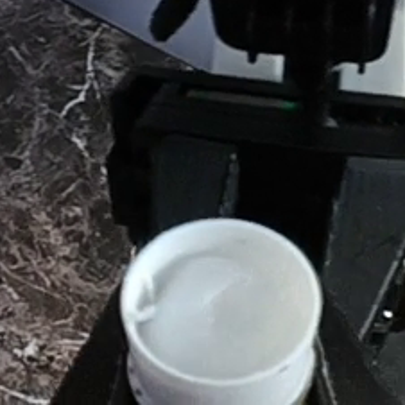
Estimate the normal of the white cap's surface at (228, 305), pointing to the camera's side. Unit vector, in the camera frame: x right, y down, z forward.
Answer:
[-0.02, -0.42, -0.91]
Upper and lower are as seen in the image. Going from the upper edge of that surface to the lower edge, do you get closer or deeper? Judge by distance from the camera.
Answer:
closer
